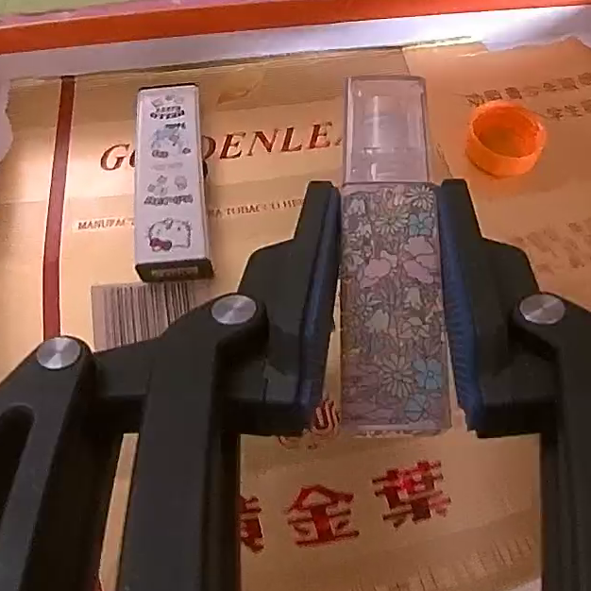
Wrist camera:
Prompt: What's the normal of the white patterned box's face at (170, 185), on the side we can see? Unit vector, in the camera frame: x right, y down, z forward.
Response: (0.00, -0.38, -0.92)

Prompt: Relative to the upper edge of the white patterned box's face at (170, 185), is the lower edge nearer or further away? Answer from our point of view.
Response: nearer

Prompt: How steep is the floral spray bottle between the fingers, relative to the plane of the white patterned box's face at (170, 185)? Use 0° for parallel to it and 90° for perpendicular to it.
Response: 10 degrees

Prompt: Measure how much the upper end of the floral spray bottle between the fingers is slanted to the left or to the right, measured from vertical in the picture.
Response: to the left by 2 degrees

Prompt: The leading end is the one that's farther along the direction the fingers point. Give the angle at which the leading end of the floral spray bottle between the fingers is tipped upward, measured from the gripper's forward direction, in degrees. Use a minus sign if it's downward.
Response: 37

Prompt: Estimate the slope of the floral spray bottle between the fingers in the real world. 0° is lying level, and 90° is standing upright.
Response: 7 degrees

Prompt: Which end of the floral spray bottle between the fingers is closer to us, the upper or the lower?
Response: the lower end

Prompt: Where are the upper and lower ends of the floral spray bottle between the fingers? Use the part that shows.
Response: (385, 77) and (399, 437)

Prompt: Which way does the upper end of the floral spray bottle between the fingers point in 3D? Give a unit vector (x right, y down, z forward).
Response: (0.03, -0.97, 0.22)

